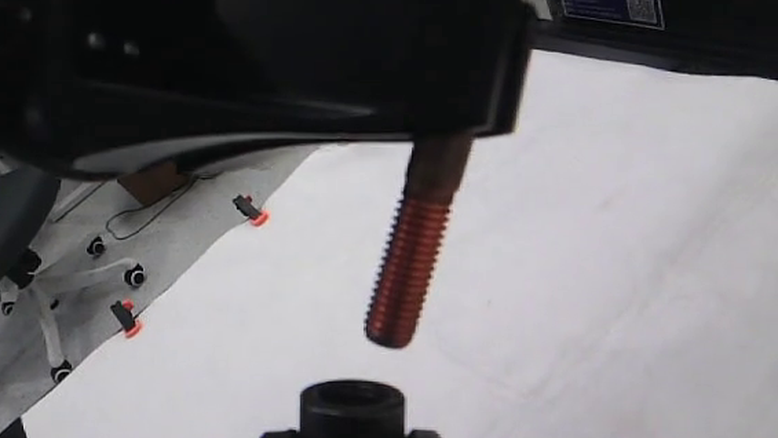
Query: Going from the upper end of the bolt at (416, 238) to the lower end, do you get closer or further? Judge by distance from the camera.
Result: Further.
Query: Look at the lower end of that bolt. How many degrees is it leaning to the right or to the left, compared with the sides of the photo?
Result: Left by 16°.
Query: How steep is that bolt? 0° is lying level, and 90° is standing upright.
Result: 41°.
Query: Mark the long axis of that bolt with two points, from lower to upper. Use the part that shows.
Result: (386, 347) and (447, 127)
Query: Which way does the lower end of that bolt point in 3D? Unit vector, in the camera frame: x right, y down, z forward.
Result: x=-0.25, y=0.95, z=0.19
